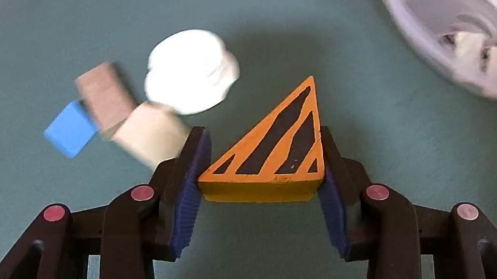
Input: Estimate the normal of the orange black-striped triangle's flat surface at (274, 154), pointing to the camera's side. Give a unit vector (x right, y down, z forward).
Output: x=-0.06, y=-0.53, z=-0.85
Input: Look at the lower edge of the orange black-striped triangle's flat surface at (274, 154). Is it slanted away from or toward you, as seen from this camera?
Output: Toward.
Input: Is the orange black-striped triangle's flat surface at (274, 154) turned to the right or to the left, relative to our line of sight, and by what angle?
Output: 0 degrees.
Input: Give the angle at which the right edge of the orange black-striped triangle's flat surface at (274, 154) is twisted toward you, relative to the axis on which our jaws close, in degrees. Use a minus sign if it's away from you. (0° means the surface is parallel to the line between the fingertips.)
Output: 2
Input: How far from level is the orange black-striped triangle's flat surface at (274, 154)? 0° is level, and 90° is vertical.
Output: 3 degrees.
